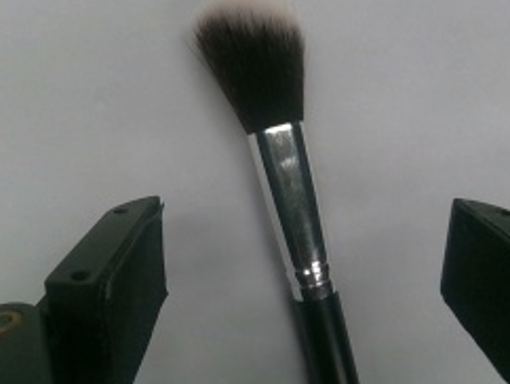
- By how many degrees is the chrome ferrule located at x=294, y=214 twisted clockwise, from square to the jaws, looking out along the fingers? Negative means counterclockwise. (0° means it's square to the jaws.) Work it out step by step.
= Ends: upper x=274, y=127; lower x=313, y=300
Axis, lower to upper (right, down, forward): (-0.23, -0.97, -0.04)
Fingers: (0.01, -0.23, 0.97)
Result: -13
